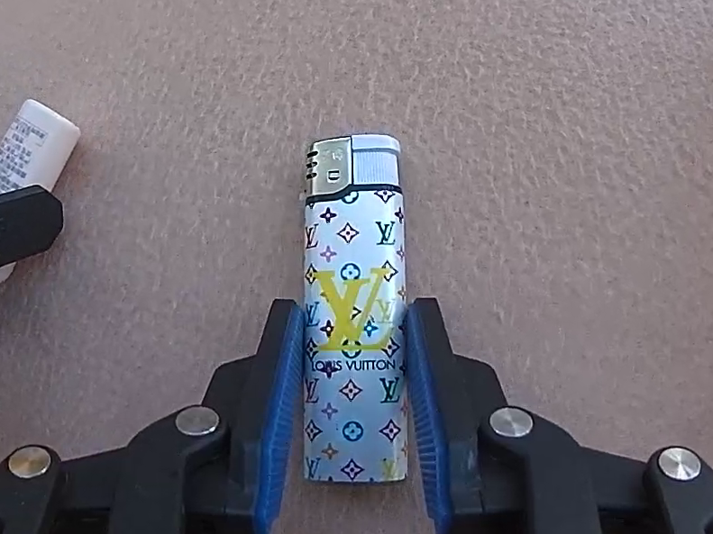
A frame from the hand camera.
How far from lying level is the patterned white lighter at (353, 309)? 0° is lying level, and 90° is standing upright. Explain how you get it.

Ends: upper (356, 134); lower (351, 483)
Axis, lower to upper (right, down, forward): (0.01, -0.98, 0.21)
Up: (-0.11, -0.18, -0.98)
Result: 1 degree

